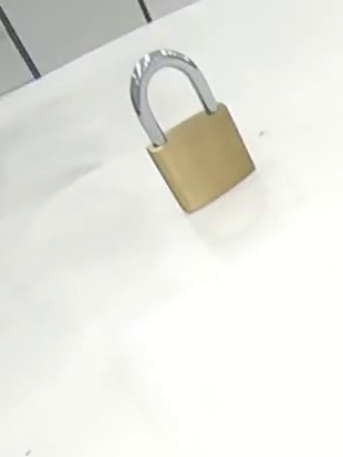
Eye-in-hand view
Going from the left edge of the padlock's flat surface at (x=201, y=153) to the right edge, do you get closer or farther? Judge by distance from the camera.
Farther
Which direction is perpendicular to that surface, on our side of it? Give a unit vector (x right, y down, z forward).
[0.36, 0.15, -0.92]
